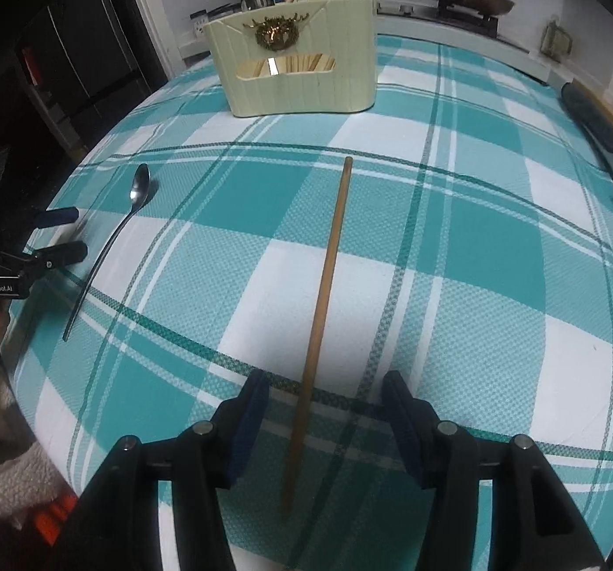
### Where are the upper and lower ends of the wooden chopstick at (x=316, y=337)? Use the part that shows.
(x=349, y=156) and (x=283, y=516)

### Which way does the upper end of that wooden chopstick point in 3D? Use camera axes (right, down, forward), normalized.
x=0.19, y=-0.89, z=0.41

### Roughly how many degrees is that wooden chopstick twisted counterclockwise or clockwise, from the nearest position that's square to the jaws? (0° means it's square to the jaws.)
CW by 12°.

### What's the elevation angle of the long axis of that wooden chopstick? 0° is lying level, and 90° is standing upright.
0°.

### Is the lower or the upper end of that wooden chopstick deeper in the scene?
Upper.

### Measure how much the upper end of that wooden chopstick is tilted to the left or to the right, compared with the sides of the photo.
Right by 10°.

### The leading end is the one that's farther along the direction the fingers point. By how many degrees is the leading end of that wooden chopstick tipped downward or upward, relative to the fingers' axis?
Up by 54°.

